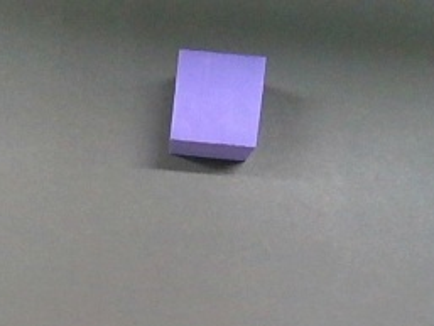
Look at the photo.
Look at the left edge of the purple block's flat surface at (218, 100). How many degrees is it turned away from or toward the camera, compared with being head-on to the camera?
3 degrees toward.
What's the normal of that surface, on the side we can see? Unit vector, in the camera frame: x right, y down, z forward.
x=0.06, y=-0.05, z=-1.00
